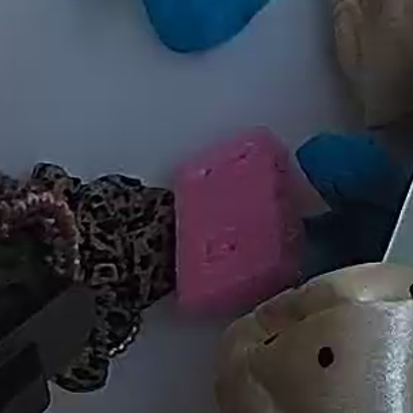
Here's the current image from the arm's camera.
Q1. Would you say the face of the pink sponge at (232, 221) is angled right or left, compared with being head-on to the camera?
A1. left

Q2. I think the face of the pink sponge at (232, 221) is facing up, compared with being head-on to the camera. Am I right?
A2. yes

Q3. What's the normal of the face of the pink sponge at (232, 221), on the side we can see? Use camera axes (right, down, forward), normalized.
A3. x=-0.50, y=-0.50, z=-0.71

